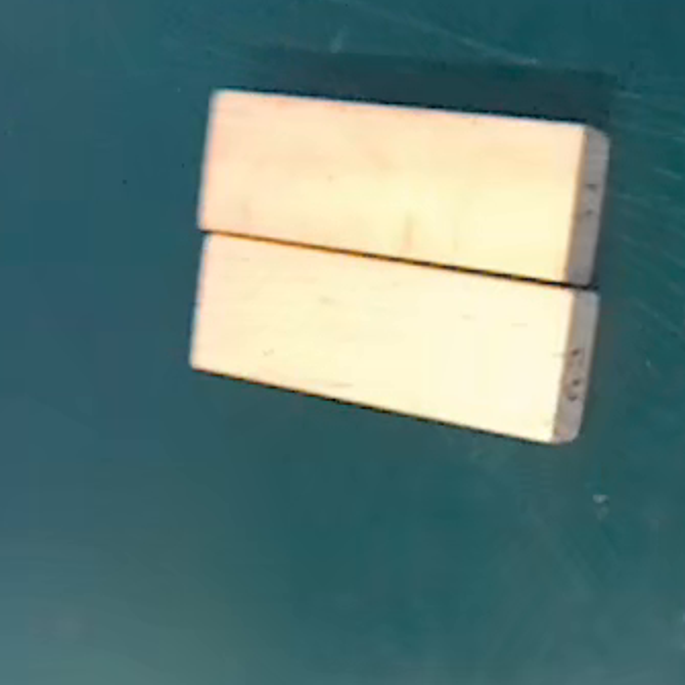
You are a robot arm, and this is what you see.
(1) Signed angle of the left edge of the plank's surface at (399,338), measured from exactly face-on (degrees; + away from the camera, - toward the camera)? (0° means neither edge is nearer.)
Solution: 26
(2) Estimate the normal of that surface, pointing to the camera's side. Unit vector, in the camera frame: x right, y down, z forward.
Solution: (-0.48, -0.01, -0.88)
